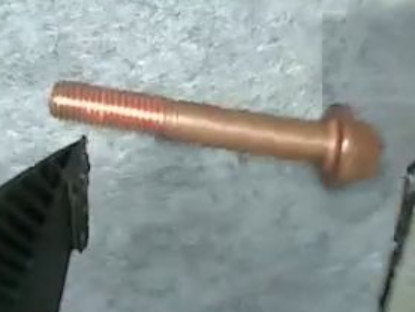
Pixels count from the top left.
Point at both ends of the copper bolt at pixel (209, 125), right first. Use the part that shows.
(381, 156) and (48, 97)
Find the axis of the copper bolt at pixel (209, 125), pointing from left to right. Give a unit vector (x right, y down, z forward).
[0.98, 0.16, 0.12]
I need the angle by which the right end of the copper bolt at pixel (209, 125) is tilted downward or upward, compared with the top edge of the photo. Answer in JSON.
{"direction": "down", "degrees": 10}
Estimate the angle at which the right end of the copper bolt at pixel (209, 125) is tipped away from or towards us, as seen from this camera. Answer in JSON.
{"direction": "away", "degrees": 7}
